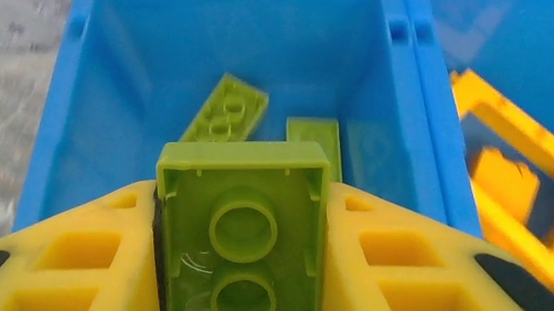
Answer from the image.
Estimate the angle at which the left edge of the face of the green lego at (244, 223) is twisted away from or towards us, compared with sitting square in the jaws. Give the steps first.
Normal (right, down, forward): [0.07, 0.37, -0.93]
Line between the fingertips: [1.00, -0.01, 0.08]
Result: 0°.
